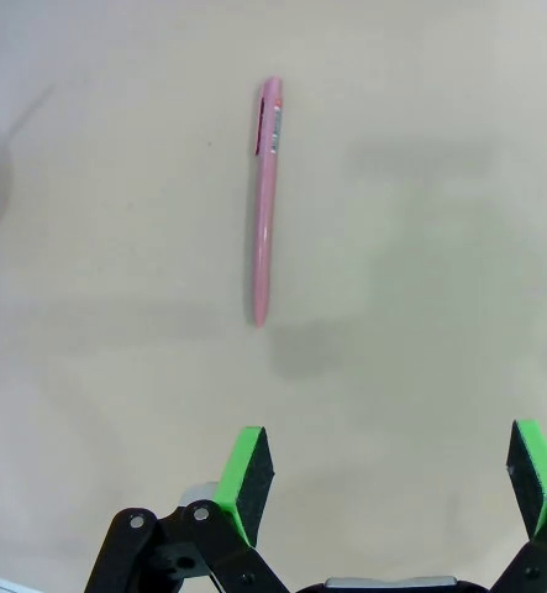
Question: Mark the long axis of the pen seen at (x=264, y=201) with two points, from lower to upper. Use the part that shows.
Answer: (x=262, y=326) and (x=273, y=77)

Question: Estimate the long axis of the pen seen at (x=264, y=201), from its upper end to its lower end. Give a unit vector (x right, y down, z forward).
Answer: (-0.01, 0.98, 0.20)

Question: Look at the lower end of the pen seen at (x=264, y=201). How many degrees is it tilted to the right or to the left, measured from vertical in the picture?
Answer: Left by 3 degrees.

